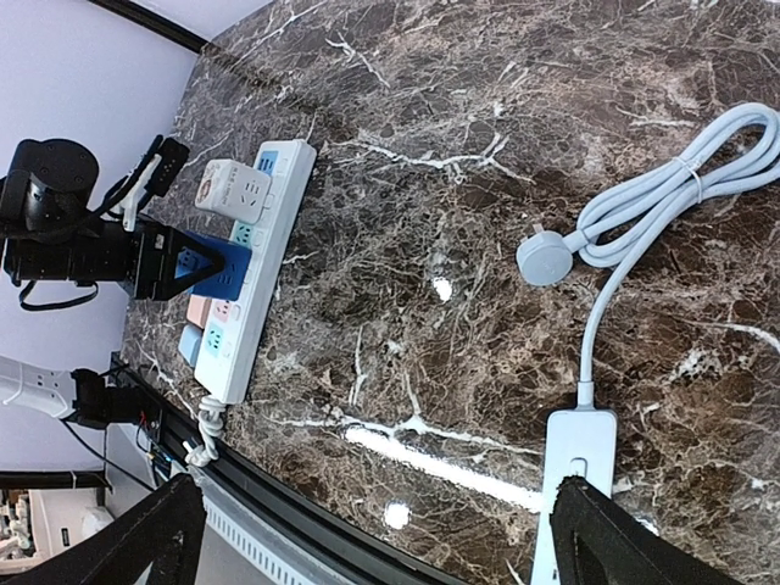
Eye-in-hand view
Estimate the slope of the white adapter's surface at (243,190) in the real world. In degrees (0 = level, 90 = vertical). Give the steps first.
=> Normal (right, down, forward): x=0.76, y=0.26, z=-0.60
Up: x=-0.57, y=-0.16, z=-0.80
Result: 89 degrees.
